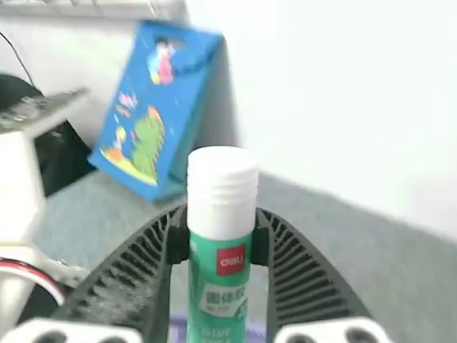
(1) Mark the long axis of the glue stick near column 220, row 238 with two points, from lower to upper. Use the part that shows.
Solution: column 217, row 342 and column 222, row 146
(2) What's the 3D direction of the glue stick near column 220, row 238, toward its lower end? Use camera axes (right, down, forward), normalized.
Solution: (-0.03, 0.94, 0.33)
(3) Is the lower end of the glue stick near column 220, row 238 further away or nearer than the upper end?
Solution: further away
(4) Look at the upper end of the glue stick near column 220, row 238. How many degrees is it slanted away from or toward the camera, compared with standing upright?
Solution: 14° away
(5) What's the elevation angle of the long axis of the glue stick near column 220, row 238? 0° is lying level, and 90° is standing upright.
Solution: 72°
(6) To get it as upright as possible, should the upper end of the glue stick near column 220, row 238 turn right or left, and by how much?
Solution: turn it 12° left
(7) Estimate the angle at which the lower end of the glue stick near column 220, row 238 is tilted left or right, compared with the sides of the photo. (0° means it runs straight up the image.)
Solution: 2° left
